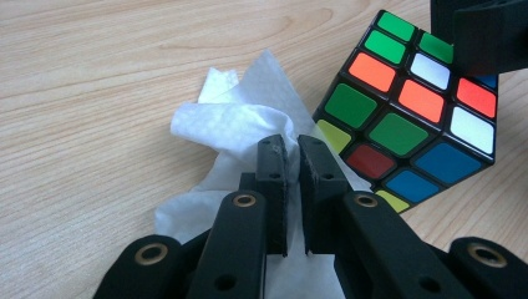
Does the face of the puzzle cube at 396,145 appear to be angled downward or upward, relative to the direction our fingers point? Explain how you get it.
Normal (right, down, forward): (-0.52, 0.66, -0.55)
Fingers: (0.00, -0.30, 0.95)
Result: Downward.
